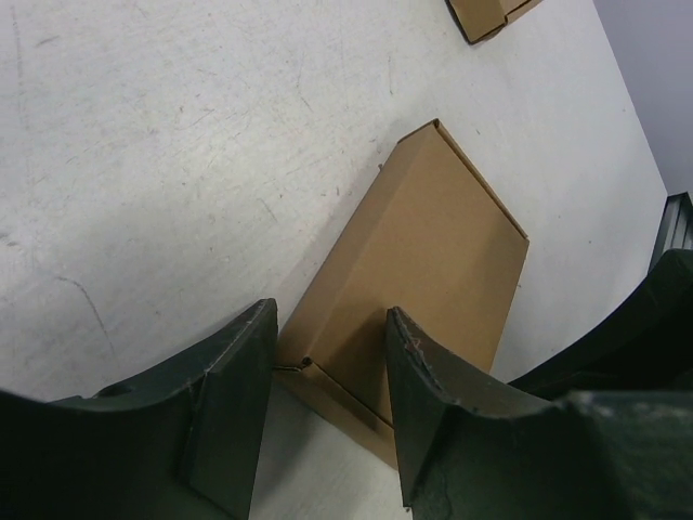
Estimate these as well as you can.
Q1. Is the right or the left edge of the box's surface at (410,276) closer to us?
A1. the left edge

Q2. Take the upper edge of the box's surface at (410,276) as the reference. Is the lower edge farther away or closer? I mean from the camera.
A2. closer

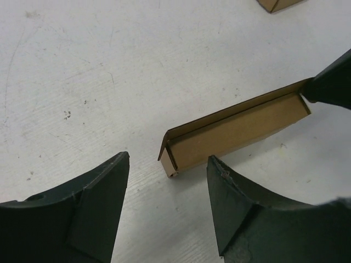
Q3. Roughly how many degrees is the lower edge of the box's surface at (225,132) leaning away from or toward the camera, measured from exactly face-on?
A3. toward the camera by 7 deg

